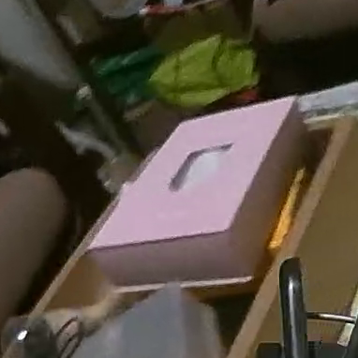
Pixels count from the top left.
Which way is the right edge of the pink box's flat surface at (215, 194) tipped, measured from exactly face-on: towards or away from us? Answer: towards
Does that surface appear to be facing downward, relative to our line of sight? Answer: no
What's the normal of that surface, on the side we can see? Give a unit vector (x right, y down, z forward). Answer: (-0.43, -0.80, -0.41)
